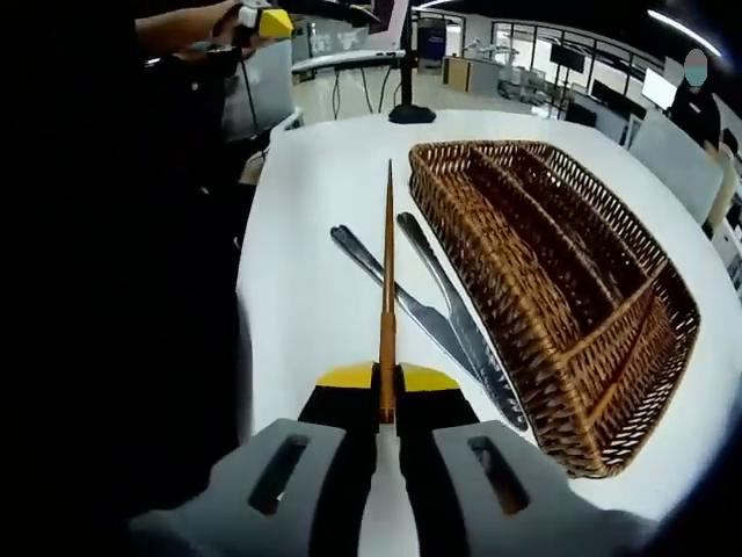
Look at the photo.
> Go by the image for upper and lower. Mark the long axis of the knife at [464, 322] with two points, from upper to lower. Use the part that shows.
[402, 212] and [518, 433]
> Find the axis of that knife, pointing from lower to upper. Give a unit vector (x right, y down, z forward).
[-0.28, -0.77, 0.58]
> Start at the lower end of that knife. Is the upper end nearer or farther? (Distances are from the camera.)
farther
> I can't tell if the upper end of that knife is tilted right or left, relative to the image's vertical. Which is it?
left
